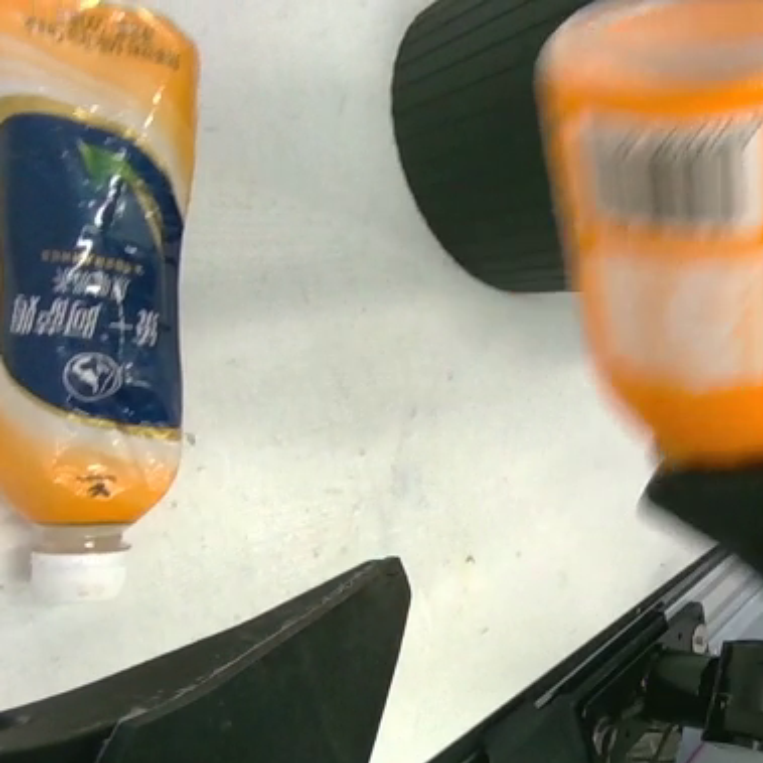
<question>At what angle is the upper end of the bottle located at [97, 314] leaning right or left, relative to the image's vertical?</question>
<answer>Right by 3°</answer>
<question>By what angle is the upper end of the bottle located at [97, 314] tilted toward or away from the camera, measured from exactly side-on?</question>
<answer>Away by 6°</answer>
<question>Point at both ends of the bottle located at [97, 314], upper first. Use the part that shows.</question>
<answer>[114, 0] and [81, 599]</answer>
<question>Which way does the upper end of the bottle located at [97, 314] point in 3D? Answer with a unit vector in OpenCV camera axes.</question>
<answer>x=0.09, y=-0.99, z=0.07</answer>
